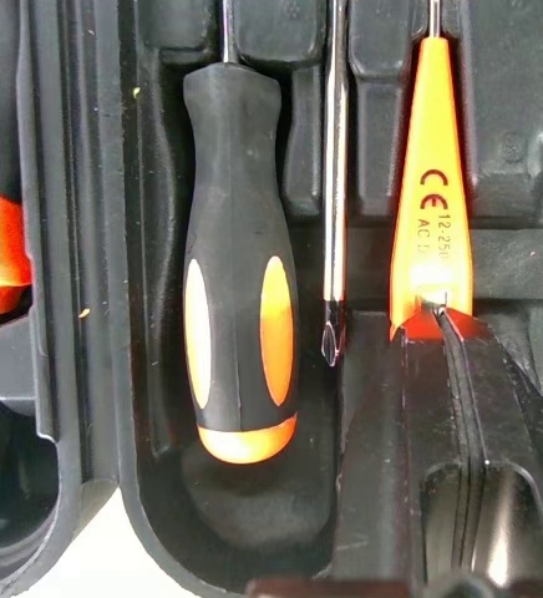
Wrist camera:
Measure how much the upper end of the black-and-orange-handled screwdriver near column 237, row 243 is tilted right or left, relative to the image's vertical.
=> Left by 2 degrees.
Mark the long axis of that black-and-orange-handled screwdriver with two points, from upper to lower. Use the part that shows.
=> column 229, row 0 and column 247, row 463
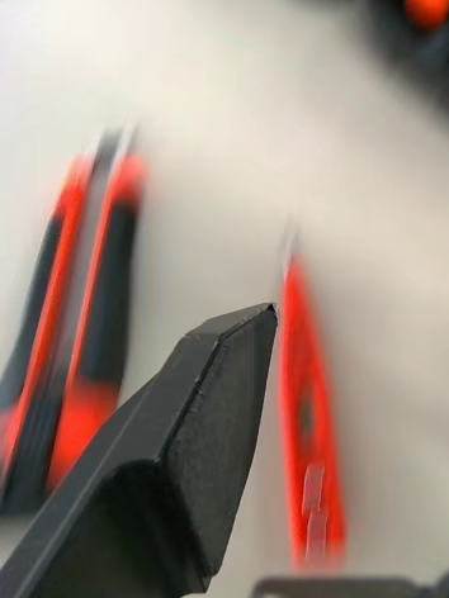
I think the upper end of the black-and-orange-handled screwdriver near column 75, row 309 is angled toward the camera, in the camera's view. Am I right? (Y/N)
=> N
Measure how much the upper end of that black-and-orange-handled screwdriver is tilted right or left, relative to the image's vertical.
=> Right by 12 degrees.
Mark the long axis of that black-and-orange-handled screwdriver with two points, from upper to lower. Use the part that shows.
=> column 115, row 125 and column 33, row 511
